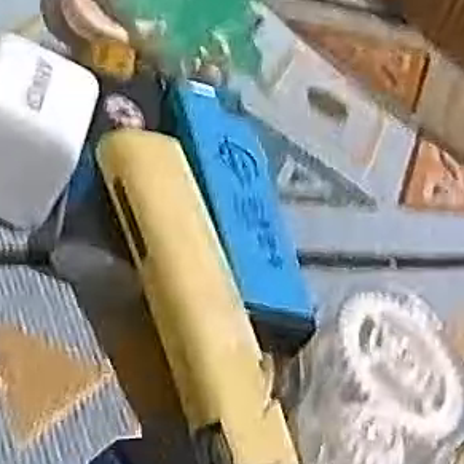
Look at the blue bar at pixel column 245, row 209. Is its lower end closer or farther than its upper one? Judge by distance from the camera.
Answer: Closer
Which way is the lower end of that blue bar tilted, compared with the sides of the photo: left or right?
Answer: Right
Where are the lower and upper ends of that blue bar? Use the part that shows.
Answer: column 294, row 346 and column 190, row 75
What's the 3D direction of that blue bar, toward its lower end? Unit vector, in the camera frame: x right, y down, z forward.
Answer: (0.29, 0.76, -0.59)
